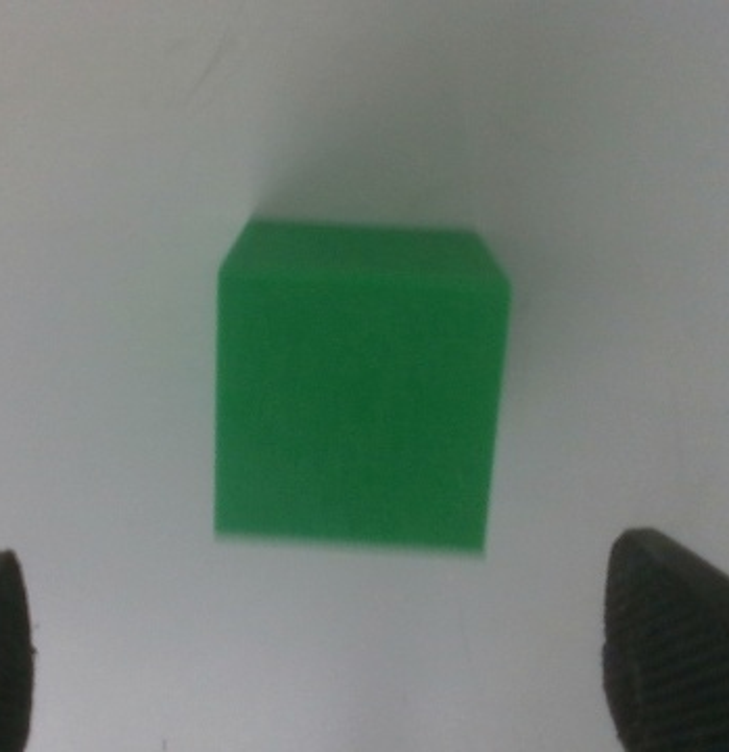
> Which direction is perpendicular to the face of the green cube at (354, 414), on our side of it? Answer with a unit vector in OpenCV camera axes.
(0.00, 0.30, -0.95)
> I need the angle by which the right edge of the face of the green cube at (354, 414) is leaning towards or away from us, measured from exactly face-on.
0 deg.
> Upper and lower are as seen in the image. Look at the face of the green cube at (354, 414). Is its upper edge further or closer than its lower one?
Closer.
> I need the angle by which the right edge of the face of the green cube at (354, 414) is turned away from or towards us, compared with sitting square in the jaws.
Towards by 4 deg.
